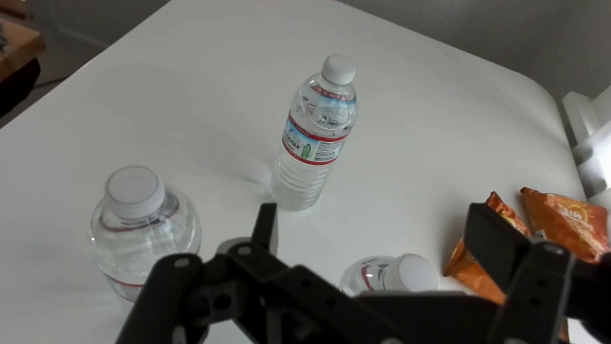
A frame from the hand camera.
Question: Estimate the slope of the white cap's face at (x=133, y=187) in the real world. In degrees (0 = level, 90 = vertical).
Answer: 4°

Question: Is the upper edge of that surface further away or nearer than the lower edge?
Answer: further away

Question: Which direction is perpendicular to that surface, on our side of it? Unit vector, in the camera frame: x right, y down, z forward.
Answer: x=0.22, y=-0.53, z=-0.82

